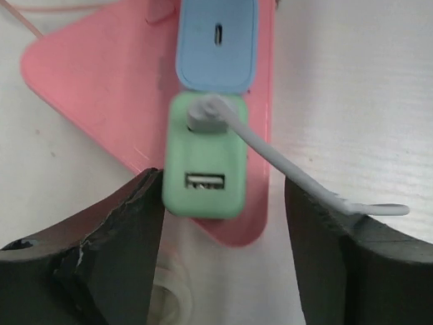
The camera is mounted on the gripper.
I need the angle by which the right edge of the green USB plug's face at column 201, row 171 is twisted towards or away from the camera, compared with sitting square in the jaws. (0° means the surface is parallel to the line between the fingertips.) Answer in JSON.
{"direction": "towards", "degrees": 1}
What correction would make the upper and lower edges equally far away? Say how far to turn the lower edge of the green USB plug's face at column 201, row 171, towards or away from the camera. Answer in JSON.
{"turn": "towards", "degrees": 1}
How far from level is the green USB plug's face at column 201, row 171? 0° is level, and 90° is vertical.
13 deg
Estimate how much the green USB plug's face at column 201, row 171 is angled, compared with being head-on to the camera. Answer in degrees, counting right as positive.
-4
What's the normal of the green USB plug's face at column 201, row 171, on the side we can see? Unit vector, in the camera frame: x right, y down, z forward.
[-0.03, 0.00, -1.00]
